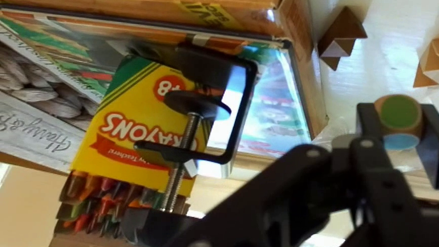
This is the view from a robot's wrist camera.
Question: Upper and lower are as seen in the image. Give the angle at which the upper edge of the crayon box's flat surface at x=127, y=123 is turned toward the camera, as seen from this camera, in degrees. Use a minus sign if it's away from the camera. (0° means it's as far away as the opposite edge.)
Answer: -14

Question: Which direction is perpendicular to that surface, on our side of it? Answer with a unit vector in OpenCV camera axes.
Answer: (0.14, -0.25, -0.96)

